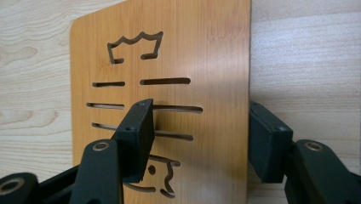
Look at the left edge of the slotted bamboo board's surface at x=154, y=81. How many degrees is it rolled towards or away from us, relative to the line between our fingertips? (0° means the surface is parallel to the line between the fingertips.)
away from us by 25°

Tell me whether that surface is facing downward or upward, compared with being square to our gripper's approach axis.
upward

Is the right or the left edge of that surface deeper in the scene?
the left edge

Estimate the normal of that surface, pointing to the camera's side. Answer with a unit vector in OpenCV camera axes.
[-0.41, 0.02, -0.91]

